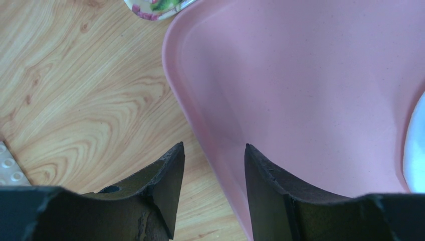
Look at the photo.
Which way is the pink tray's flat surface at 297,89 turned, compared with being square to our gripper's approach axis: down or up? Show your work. Normal (right, down, forward): (-0.26, 0.25, -0.93)
Fingers: (0.02, -0.77, 0.64)
Result: up
